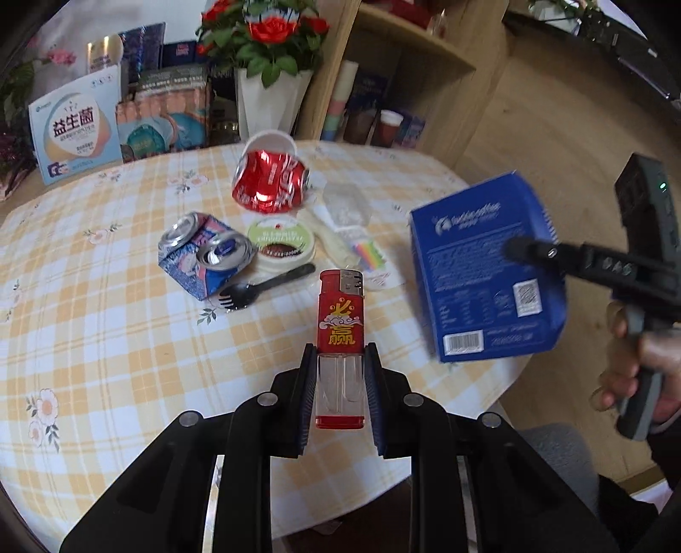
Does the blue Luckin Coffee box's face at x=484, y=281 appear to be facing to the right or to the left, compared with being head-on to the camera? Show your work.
Normal (right, down, forward): (-0.70, 0.05, -0.71)
Result: left
